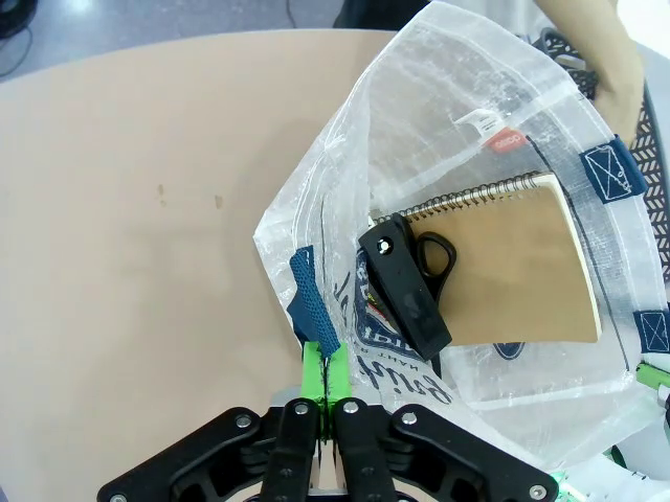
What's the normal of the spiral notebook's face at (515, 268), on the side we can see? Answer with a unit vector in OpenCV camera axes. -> [-0.68, 0.50, -0.55]
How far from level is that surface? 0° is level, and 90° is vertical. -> 69°
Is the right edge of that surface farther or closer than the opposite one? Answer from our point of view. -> closer
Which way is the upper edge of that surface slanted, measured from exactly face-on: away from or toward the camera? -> toward
